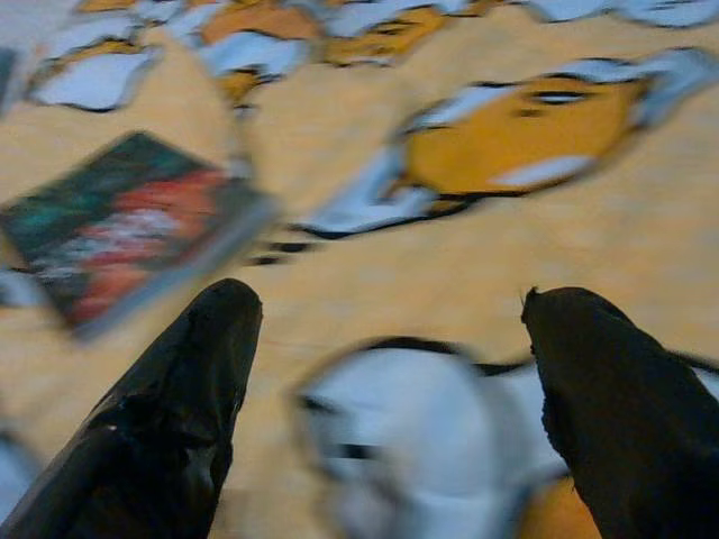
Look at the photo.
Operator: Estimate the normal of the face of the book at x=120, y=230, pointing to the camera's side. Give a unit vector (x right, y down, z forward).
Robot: (-0.20, -0.67, -0.72)
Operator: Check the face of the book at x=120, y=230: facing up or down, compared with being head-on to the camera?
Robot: up
